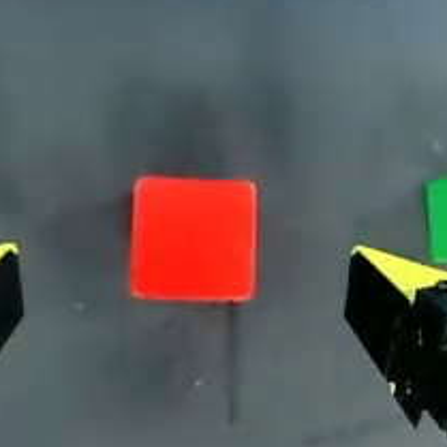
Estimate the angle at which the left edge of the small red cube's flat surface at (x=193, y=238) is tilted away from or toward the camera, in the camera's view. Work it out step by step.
Normal (right, down, forward): [0.14, 0.02, -0.99]
Result: Toward by 4°
